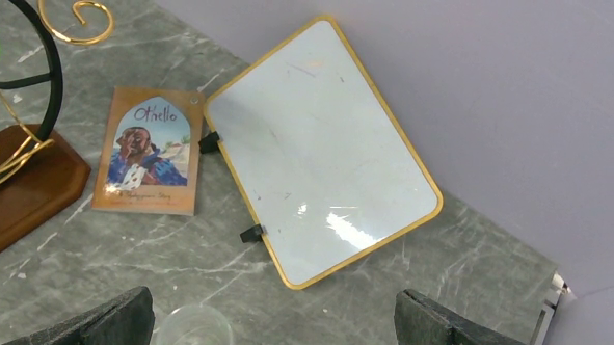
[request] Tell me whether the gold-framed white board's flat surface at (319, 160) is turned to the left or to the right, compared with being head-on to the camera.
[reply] left
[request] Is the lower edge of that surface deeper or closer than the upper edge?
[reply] closer
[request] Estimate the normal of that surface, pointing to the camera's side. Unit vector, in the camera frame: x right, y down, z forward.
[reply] [-0.32, -0.24, -0.91]
